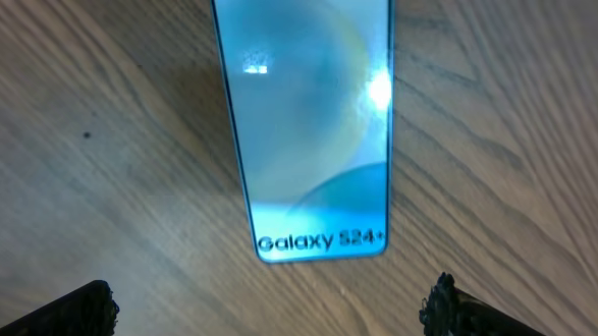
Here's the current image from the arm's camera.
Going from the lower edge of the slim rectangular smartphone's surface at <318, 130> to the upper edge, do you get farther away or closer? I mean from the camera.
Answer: Closer.
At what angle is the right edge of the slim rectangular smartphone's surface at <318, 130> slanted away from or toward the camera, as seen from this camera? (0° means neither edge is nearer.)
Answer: Away by 5°.
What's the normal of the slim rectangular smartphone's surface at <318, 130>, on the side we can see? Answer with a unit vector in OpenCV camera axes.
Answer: (0.02, 0.37, -0.93)
